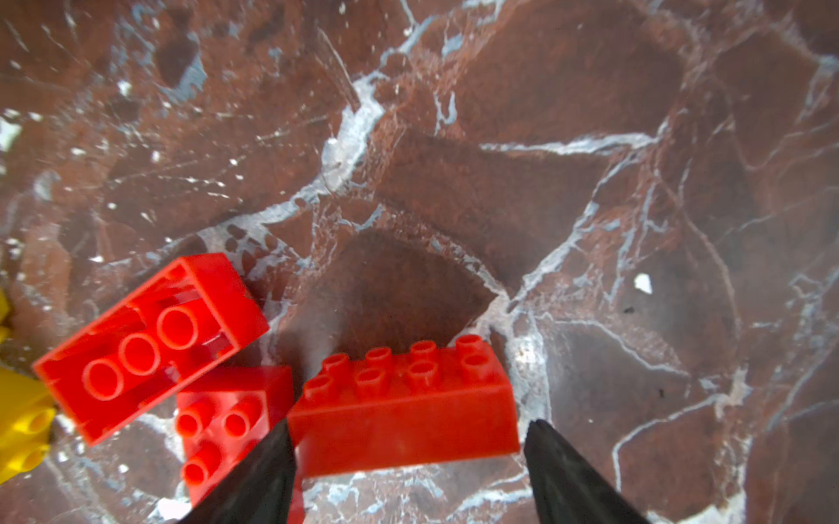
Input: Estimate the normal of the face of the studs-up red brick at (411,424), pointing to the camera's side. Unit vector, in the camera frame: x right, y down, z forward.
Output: x=-0.01, y=0.10, z=-0.99
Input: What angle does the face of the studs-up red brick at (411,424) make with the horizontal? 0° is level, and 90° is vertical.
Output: 1 degree
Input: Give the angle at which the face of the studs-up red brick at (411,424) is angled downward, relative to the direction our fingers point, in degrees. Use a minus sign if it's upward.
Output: -21
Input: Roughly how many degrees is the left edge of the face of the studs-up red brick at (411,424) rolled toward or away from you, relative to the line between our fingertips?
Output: away by 3 degrees
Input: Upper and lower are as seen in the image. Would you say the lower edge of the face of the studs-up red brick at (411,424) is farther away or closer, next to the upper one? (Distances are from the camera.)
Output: farther away
